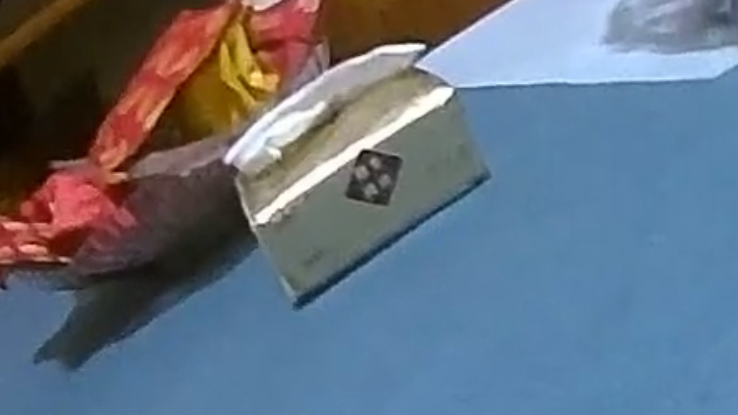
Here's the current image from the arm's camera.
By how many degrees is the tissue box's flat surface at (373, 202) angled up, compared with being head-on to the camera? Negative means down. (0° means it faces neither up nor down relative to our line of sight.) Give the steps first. Normal (right, down, forward): x=0.23, y=0.31, z=-0.92
Result: -18
